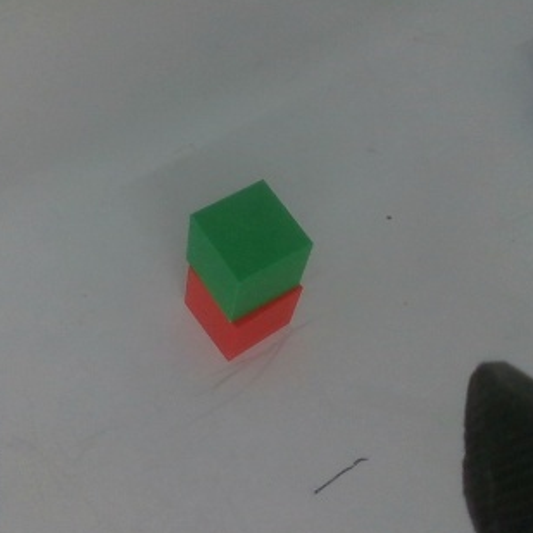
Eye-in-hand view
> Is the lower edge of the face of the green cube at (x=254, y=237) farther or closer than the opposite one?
closer
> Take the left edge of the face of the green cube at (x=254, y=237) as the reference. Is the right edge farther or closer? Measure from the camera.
farther
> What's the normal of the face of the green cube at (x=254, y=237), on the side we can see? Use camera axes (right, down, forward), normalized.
[0.14, -0.44, -0.89]
